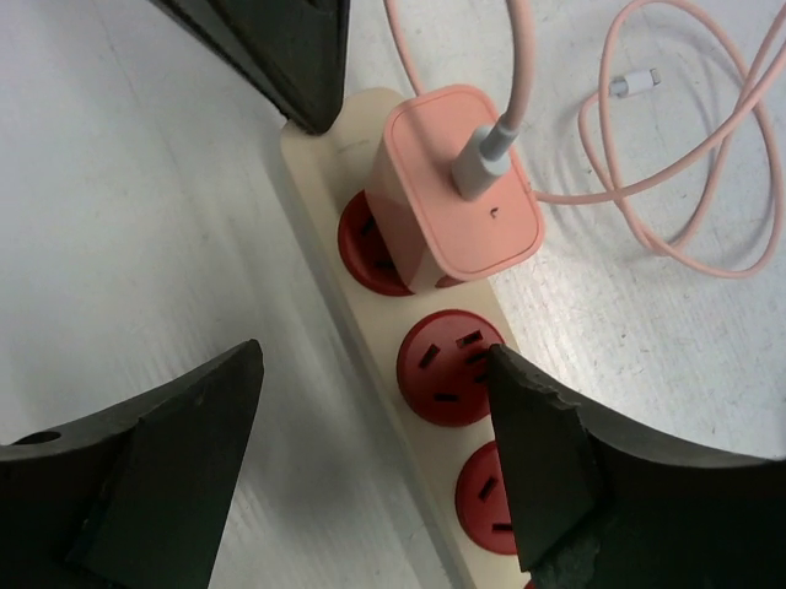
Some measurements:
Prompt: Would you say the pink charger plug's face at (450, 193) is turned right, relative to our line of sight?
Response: Yes

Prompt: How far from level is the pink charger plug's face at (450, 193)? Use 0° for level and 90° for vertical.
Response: 2 deg

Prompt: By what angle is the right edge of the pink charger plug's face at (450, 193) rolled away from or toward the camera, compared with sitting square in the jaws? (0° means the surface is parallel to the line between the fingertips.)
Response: Away by 8 deg

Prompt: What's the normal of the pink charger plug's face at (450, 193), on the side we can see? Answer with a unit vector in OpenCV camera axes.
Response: x=0.13, y=-0.07, z=-0.99

